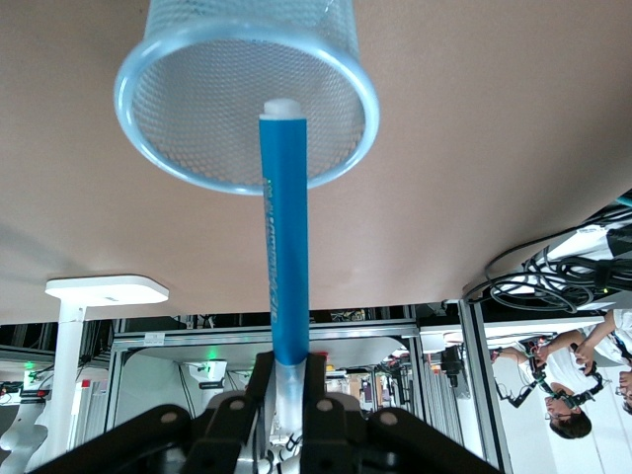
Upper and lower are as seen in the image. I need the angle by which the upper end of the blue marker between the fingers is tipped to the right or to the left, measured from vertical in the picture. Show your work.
Ends: upper (x=282, y=99); lower (x=293, y=438)
Result: 2 degrees left

